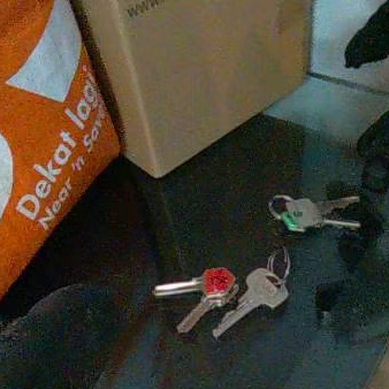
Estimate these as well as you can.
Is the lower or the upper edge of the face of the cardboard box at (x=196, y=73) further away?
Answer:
Lower
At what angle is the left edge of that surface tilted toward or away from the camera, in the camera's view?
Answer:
42 degrees toward
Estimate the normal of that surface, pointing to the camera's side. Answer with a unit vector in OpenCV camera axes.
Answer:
[0.63, 0.49, -0.60]
